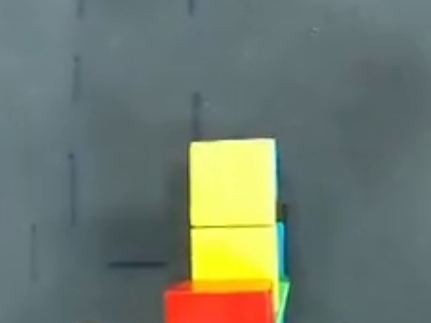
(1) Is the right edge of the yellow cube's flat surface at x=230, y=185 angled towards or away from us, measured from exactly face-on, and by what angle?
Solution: 6° towards
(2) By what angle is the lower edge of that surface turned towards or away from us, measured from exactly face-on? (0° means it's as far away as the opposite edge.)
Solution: 6° towards
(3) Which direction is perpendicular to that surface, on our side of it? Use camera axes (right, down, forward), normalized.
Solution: [-0.14, -0.16, -0.98]
